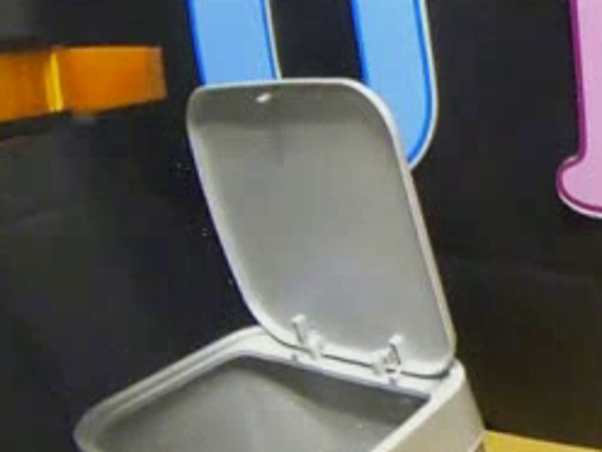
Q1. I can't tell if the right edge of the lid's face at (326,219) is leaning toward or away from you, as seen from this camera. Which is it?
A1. Toward me

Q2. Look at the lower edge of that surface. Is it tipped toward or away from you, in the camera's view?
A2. Away from me

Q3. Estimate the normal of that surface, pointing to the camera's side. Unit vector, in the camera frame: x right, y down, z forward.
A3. (-0.68, 0.40, -0.62)

